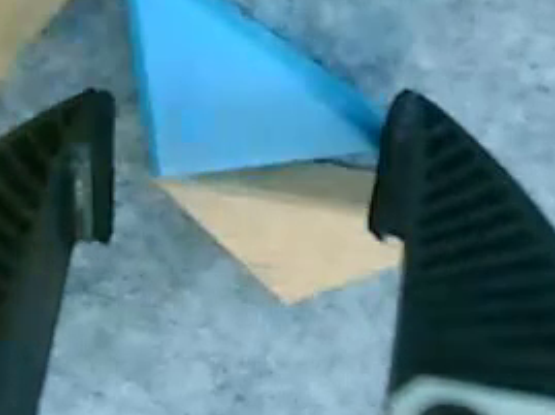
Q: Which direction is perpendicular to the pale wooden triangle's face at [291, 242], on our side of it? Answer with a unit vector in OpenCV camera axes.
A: x=-0.02, y=0.75, z=-0.66
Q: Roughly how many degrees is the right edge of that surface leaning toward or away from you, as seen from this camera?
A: 1 deg toward me.
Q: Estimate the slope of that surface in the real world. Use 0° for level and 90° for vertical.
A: 5 deg.
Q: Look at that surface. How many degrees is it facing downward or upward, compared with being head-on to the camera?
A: 51 deg downward.
